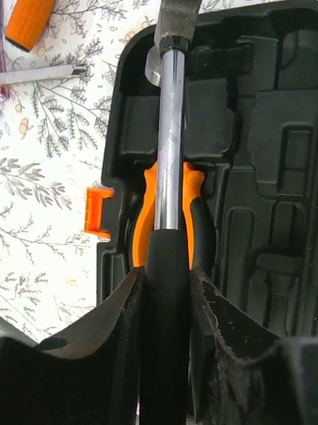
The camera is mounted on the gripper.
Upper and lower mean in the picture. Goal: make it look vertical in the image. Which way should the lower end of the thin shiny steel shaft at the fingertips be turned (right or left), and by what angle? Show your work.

Ends: lower (167, 229); upper (173, 49)
Result: turn it 2° right

